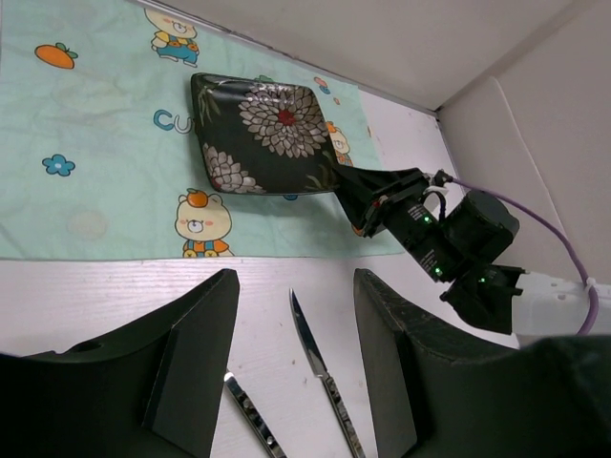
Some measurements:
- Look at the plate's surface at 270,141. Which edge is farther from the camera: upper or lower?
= the upper edge
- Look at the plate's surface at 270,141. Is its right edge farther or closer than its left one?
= farther
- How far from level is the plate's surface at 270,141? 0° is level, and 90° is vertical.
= 15 degrees
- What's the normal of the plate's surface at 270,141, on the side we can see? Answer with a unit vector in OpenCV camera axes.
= x=0.35, y=-0.44, z=-0.83
